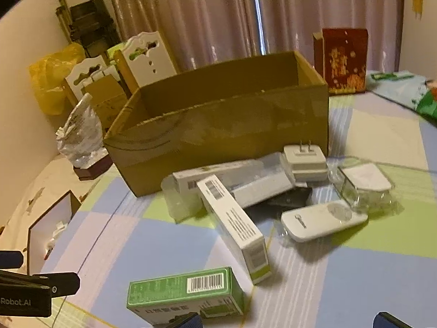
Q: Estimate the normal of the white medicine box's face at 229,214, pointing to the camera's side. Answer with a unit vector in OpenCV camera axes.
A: (-0.27, -0.78, -0.57)
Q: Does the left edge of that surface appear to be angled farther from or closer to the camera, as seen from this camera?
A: Farther from the camera
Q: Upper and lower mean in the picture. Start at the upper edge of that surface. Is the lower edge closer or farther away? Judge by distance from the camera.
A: Closer
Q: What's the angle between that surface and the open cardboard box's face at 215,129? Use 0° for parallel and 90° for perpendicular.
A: 90°
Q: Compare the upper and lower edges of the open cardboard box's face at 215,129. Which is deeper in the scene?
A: The lower edge
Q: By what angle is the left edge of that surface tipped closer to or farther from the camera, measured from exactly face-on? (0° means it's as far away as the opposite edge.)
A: 1° farther from the camera
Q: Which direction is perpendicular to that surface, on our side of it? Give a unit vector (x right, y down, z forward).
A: (0.00, 0.59, -0.80)
